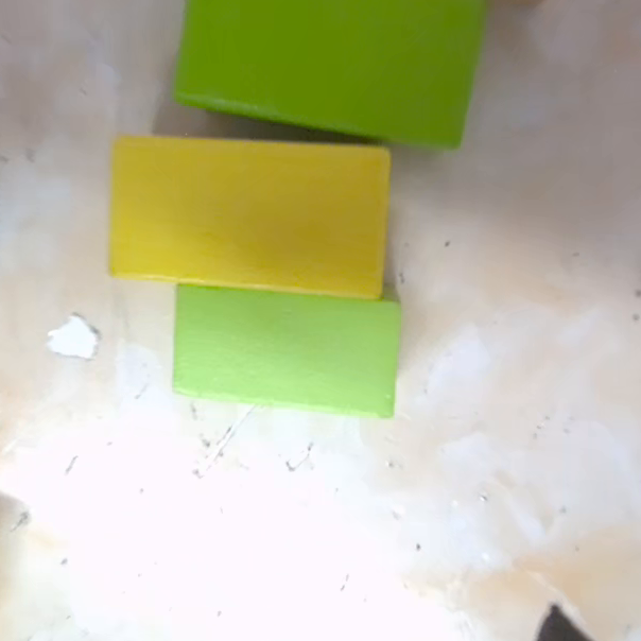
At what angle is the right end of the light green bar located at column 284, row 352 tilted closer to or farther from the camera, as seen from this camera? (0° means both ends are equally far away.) closer to the camera by 6 deg
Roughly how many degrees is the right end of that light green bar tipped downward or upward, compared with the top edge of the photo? downward by 7 deg
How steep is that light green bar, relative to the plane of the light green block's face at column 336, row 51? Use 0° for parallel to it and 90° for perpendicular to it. 0 deg
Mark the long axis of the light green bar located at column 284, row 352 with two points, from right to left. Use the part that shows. column 397, row 365 and column 173, row 338
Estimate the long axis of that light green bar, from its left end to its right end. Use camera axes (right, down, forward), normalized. [0.99, 0.10, -0.05]
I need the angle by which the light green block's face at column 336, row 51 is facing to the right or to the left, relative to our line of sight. to the left by 2 deg
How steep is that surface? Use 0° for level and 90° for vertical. 0 deg
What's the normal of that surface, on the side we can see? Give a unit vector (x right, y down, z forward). [-0.06, 0.17, -0.98]
